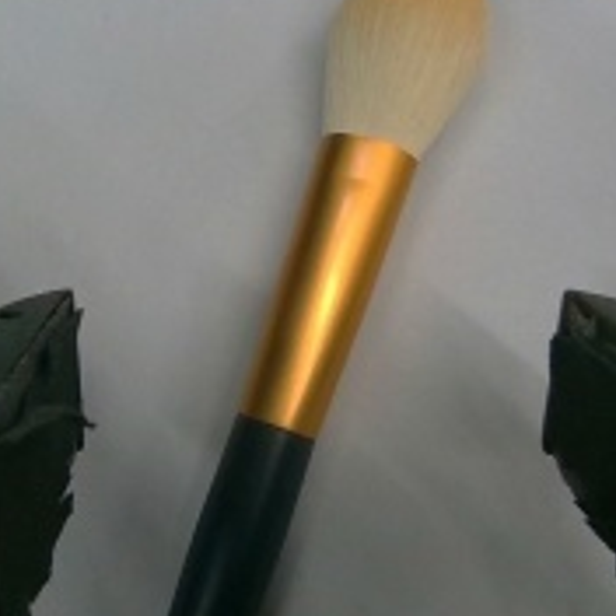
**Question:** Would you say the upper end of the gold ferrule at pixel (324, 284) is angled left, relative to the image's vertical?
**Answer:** no

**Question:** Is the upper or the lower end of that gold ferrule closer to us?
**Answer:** lower

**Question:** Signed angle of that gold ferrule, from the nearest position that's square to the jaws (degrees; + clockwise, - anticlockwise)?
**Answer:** 20

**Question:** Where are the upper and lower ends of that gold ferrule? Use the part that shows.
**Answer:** (370, 136) and (279, 428)

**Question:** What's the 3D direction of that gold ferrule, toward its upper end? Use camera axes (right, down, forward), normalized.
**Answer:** (0.29, -0.94, 0.18)

